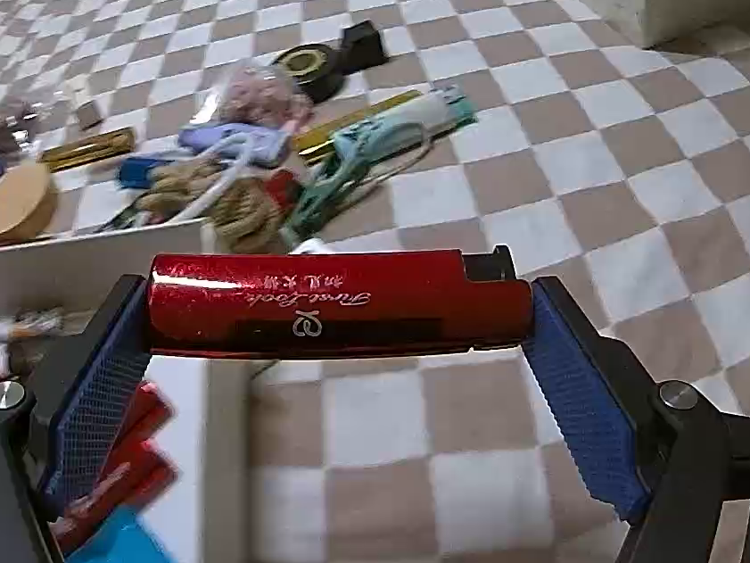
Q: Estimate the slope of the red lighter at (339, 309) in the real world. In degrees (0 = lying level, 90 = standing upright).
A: 13 degrees
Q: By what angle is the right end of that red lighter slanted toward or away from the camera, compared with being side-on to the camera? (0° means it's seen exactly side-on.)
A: away from the camera by 2 degrees
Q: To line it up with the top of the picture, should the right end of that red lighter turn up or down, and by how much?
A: turn it down by 1 degree
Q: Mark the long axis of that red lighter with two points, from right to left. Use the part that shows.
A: (533, 296) and (145, 306)
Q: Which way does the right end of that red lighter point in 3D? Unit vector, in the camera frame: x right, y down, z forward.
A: x=0.99, y=-0.03, z=0.10
